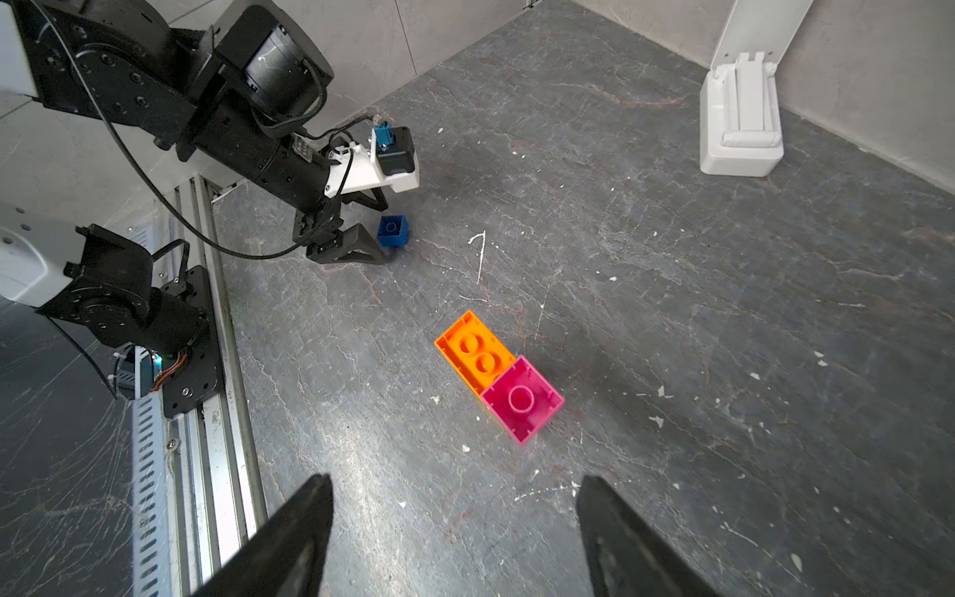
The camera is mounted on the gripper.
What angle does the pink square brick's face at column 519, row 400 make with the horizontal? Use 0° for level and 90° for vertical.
6 degrees
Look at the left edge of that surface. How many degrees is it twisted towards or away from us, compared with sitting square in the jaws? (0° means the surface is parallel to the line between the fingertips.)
Away from us by 6 degrees
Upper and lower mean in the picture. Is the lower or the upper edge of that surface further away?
The upper edge
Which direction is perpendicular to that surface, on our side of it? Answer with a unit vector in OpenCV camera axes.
[-0.07, -0.49, -0.87]
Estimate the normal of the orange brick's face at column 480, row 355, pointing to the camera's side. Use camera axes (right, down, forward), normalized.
[-0.20, -0.43, -0.88]
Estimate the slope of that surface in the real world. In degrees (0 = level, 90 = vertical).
3 degrees
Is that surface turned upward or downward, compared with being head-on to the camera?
Upward
